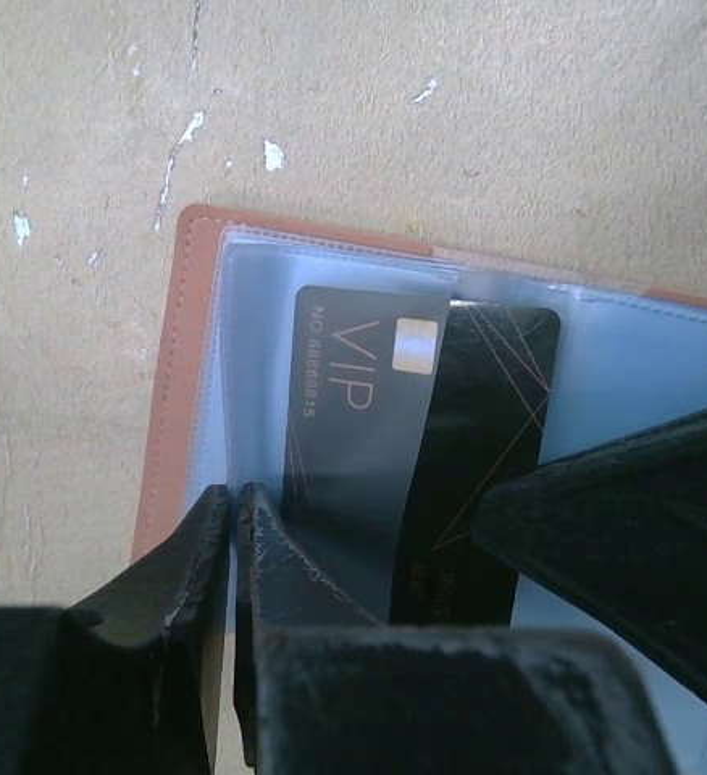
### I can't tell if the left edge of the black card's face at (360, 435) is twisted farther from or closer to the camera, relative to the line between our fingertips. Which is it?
farther

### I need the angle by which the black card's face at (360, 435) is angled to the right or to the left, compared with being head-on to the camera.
12° left

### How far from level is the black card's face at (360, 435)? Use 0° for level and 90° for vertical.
5°

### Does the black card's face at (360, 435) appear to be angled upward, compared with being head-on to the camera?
no

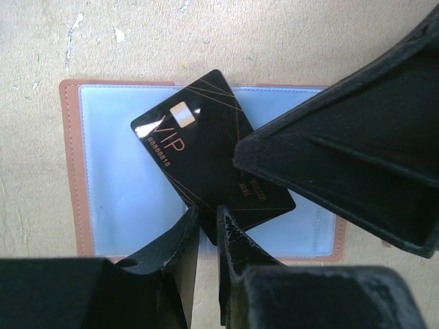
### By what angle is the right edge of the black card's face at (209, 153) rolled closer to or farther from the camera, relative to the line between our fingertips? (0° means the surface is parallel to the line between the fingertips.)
0°

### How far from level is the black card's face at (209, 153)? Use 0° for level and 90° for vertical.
2°

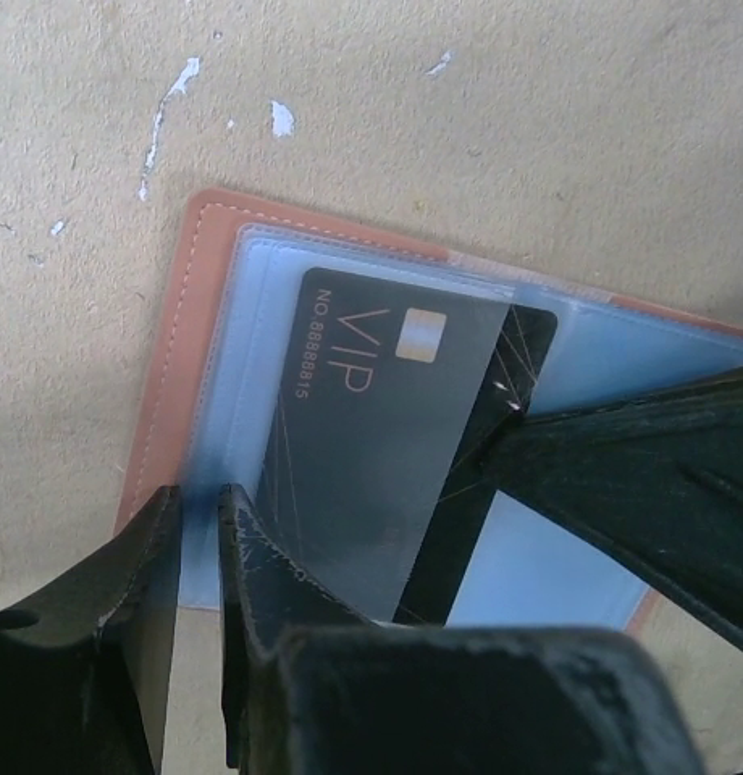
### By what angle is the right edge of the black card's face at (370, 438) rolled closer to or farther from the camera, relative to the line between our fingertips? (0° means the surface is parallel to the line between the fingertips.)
6° farther

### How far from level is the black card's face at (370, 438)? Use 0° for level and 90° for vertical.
1°

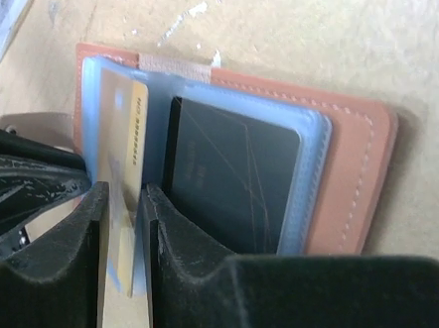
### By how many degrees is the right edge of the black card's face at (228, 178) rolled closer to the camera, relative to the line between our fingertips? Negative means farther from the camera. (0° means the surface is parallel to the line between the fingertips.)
58

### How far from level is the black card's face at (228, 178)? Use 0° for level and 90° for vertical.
1°

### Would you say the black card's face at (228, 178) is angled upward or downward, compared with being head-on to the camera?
down

